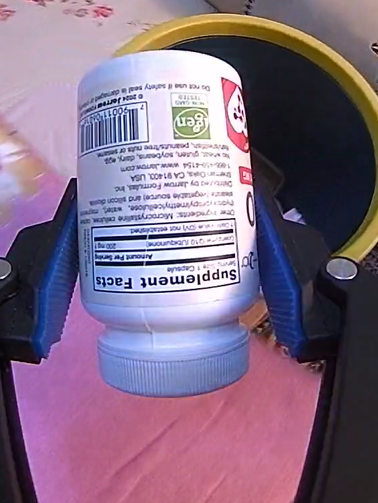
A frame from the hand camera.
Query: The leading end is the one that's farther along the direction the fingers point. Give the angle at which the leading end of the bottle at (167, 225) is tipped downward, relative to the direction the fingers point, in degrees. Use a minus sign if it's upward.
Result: -52
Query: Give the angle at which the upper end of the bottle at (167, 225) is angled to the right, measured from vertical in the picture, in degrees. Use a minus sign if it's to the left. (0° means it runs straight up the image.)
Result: -2
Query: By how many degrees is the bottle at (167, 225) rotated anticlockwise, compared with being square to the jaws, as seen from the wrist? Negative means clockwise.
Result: 3
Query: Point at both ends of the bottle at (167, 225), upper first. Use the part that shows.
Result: (160, 50) and (174, 396)
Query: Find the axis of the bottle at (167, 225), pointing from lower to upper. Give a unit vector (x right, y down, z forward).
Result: x=-0.05, y=-1.00, z=0.01
